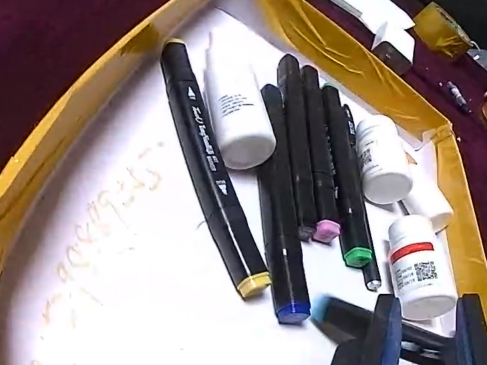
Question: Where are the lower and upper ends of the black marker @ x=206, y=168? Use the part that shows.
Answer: x=257, y=293 and x=170, y=40

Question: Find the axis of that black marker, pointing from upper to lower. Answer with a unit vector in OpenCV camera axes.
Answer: [0.35, 0.85, -0.40]

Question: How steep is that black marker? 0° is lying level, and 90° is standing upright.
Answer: 2 degrees

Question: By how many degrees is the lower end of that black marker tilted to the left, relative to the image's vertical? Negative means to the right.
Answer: -19

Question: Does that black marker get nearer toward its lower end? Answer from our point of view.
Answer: yes

